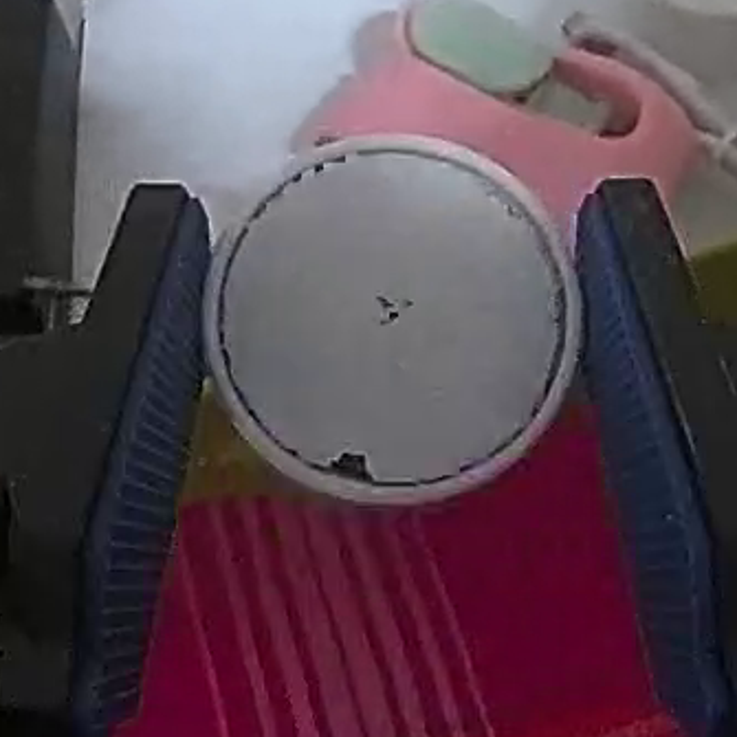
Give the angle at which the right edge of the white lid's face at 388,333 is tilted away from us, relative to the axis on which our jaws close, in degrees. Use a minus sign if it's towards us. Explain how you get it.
Normal (right, down, forward): [0.00, -0.25, -0.97]
Line between the fingertips: [1.00, 0.00, 0.00]
Result: 0
